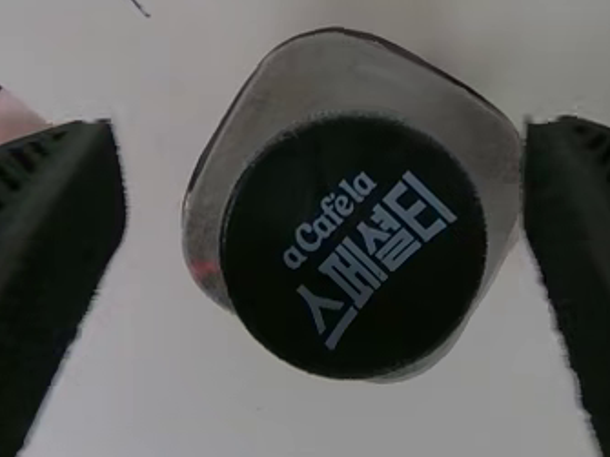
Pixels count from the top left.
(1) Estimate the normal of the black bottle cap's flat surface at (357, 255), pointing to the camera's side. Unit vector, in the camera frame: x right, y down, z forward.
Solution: (-0.08, 0.16, -0.98)
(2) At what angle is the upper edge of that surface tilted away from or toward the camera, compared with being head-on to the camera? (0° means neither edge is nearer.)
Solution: Toward the camera by 11°.
